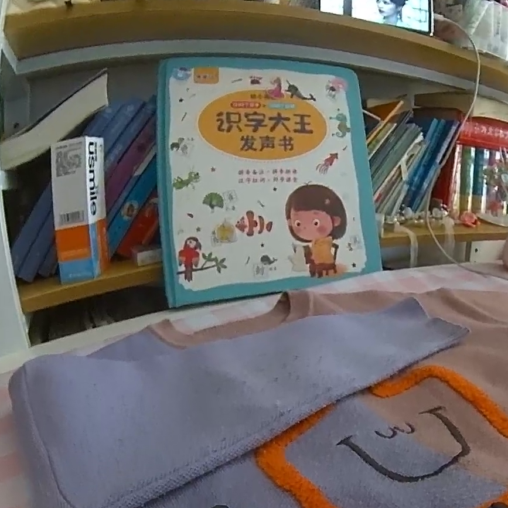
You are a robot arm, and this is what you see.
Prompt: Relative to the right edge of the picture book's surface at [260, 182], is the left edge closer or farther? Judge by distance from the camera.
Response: Closer.

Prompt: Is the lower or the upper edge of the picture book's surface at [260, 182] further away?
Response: Upper.

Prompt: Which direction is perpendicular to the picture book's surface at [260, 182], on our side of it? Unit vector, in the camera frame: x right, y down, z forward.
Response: [0.27, -0.17, -0.95]

